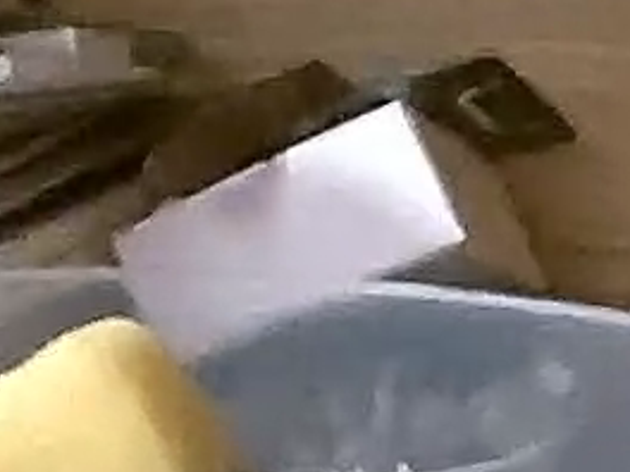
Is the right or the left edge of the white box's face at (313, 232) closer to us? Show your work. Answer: Normal (right, down, forward): [-0.35, -0.08, -0.94]
Result: the right edge
